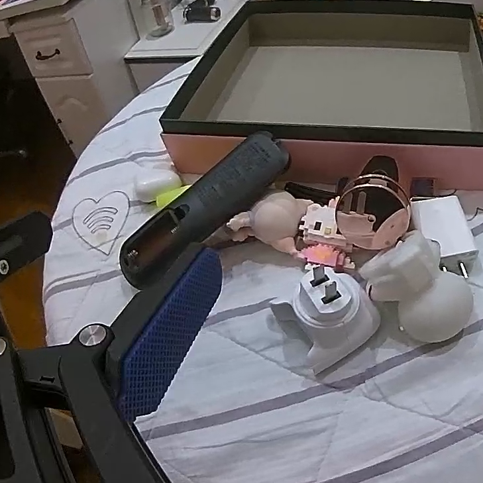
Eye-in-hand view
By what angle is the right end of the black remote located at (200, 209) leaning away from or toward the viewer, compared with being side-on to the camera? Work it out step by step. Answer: Ends: right (280, 142); left (124, 276)
Axis, left to right (right, down, forward): (0.75, -0.66, -0.04)
Result: 4 deg toward.
